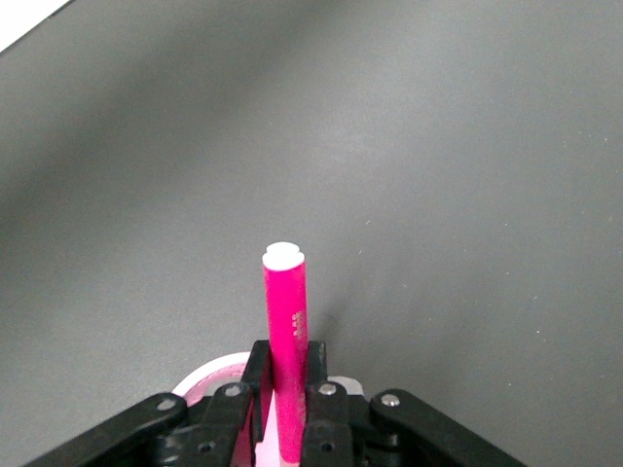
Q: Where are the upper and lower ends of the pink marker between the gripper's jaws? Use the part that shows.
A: x=281, y=242 and x=293, y=465
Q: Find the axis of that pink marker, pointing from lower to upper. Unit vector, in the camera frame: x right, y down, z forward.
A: [-0.02, -0.94, -0.34]
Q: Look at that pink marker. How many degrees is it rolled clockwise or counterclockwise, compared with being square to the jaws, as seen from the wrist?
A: 0°
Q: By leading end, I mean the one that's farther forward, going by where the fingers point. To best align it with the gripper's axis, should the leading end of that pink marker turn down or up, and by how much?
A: turn it up by 74°
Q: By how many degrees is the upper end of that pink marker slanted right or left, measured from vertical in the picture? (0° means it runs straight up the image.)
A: left by 3°
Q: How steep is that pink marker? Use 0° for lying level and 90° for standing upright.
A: 40°
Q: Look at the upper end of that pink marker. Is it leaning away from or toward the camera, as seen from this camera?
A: toward the camera
